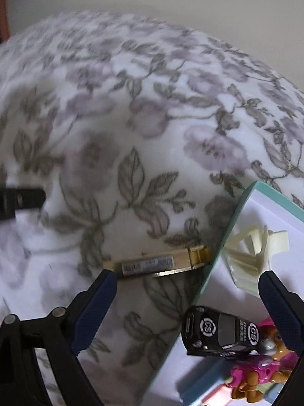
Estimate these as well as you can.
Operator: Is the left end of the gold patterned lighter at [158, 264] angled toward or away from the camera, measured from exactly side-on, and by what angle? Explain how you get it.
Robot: Ends: left [104, 271]; right [212, 254]
Axis, right to left (right, down, forward): (-0.99, 0.11, -0.09)
Result: toward the camera by 5 deg
